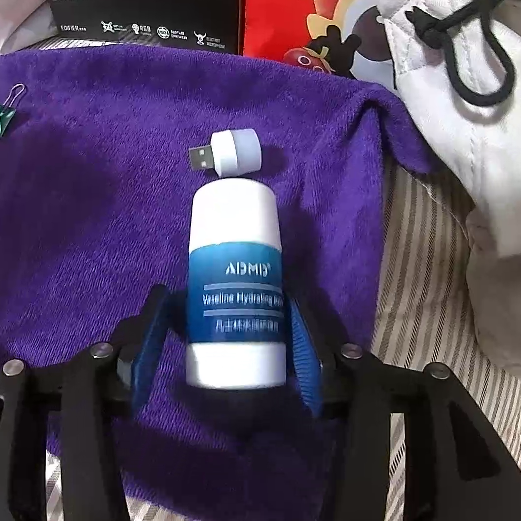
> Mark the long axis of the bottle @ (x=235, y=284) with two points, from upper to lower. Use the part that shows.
(x=231, y=178) and (x=239, y=389)
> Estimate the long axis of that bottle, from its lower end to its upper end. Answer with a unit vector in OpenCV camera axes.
(-0.07, -0.94, 0.35)
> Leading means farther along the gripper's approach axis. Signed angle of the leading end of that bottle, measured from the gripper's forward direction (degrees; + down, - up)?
-46
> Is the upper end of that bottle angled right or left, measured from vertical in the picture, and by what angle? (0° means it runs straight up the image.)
2° left
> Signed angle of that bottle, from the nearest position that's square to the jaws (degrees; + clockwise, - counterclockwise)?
-2
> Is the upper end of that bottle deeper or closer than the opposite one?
deeper
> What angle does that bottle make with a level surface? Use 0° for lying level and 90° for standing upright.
1°
